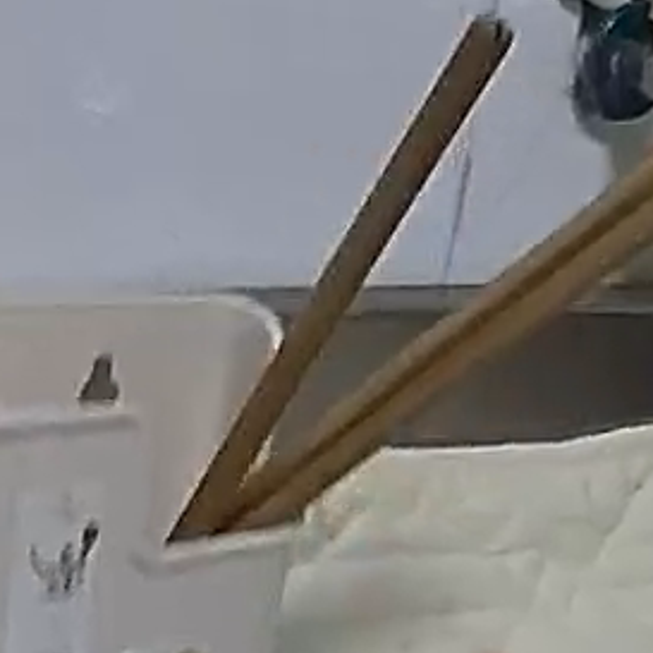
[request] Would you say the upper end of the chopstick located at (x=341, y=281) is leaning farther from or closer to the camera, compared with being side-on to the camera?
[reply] closer to the camera
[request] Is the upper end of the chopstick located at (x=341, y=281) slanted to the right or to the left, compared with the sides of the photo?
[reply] to the right
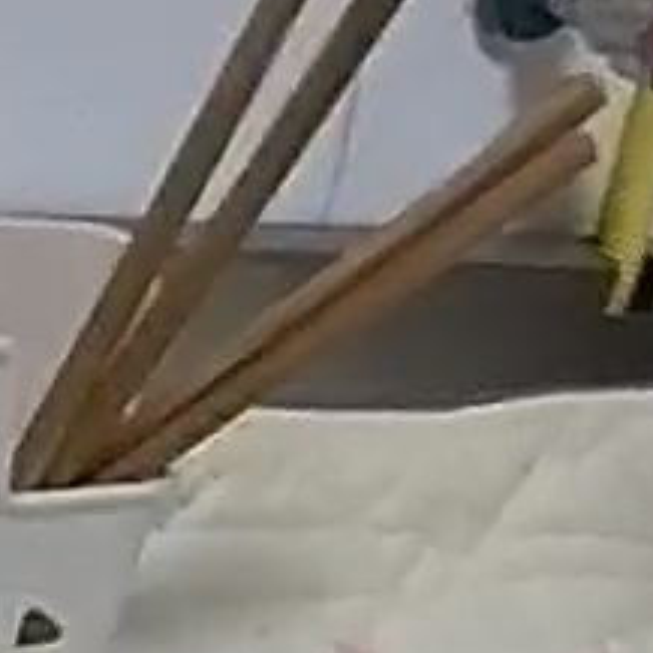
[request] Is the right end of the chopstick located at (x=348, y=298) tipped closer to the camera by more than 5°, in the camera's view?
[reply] yep
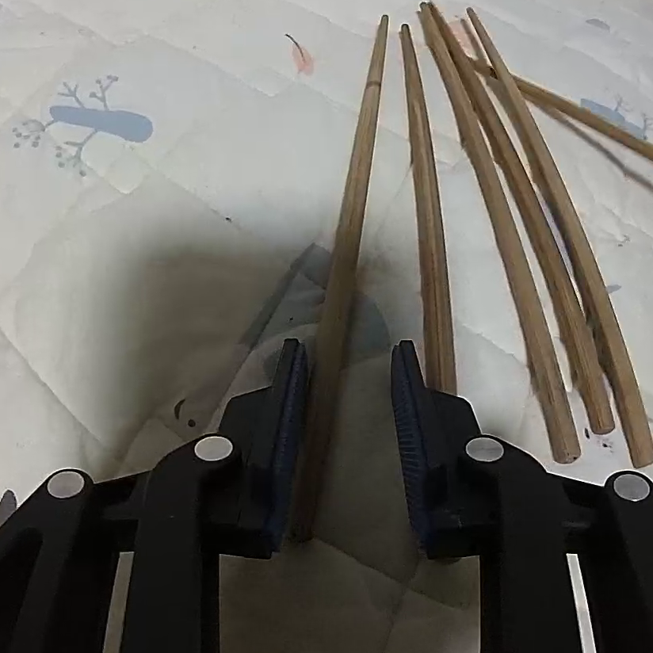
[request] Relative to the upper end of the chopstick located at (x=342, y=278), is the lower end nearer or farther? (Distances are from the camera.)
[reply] nearer
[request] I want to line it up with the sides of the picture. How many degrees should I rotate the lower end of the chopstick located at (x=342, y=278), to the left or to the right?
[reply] turn it to the right by 9°
